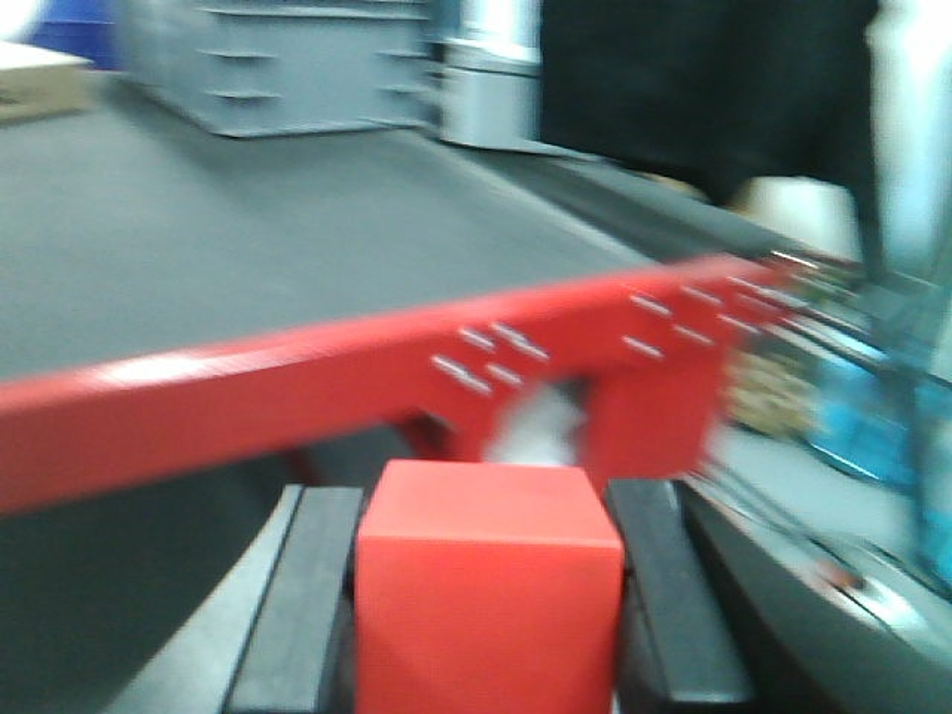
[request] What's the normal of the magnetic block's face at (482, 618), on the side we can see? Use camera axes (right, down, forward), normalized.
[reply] [0.01, 0.16, -0.99]
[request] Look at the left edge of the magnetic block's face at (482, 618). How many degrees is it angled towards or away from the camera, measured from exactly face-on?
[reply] 1 degree towards the camera
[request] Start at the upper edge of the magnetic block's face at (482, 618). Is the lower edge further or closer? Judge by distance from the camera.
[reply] further
